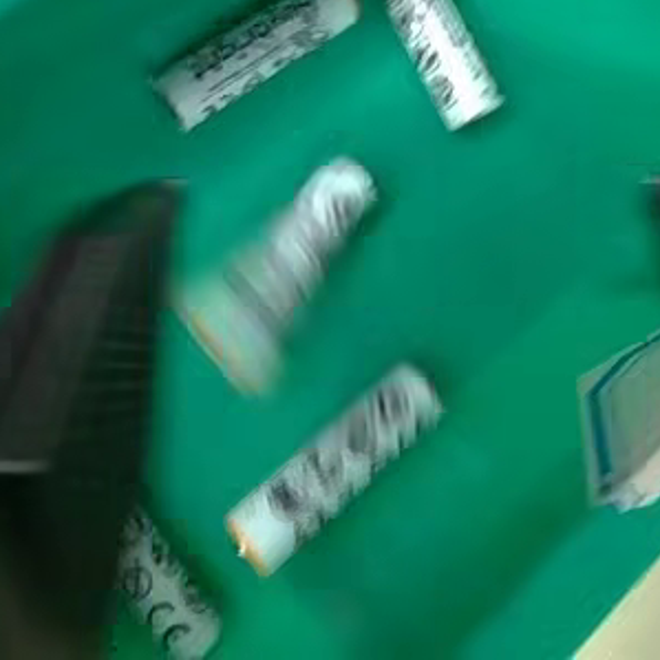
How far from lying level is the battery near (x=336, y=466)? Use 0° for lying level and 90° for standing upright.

3°

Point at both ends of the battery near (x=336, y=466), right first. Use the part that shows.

(x=425, y=379) and (x=243, y=558)

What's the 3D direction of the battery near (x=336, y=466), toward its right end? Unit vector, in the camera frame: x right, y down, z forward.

[0.73, -0.66, 0.19]

